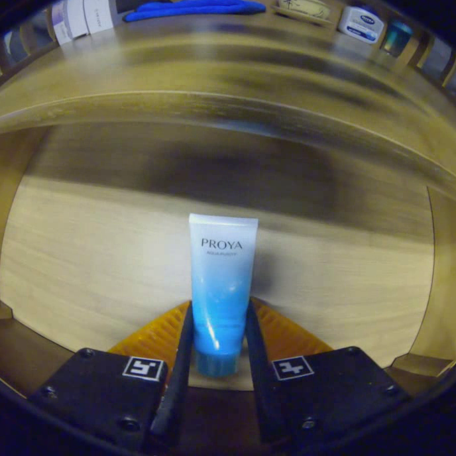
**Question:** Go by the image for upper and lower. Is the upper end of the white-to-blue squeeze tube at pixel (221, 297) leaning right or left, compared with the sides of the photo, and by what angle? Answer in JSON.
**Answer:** {"direction": "right", "degrees": 5}

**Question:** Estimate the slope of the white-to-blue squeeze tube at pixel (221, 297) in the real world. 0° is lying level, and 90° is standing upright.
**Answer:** 15°

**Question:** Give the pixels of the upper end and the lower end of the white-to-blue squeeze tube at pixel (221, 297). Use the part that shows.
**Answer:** (228, 215) and (214, 376)

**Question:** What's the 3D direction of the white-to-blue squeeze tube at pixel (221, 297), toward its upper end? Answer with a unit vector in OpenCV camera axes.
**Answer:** [0.07, -1.00, -0.06]

